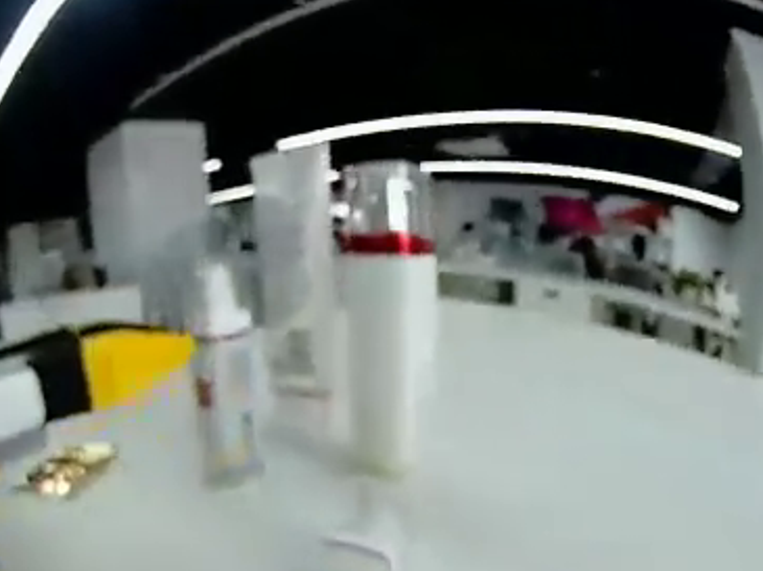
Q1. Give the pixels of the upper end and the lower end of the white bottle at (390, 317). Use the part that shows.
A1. (384, 162) and (386, 475)

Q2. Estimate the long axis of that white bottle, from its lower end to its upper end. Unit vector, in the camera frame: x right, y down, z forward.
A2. [0.00, -1.00, -0.02]

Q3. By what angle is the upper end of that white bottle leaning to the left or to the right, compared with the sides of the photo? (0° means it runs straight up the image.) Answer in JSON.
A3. {"direction": "none", "degrees": 0}

